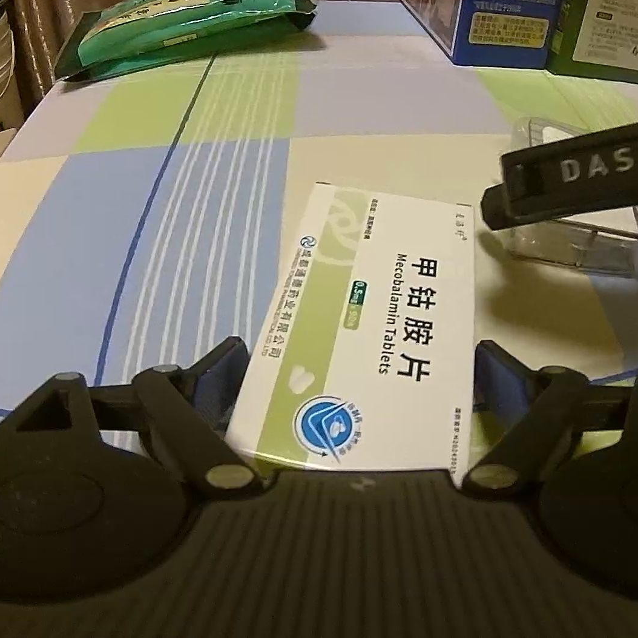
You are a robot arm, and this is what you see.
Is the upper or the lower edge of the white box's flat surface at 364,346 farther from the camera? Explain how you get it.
Normal (right, down, forward): x=-0.02, y=-0.58, z=-0.82
Result: the upper edge
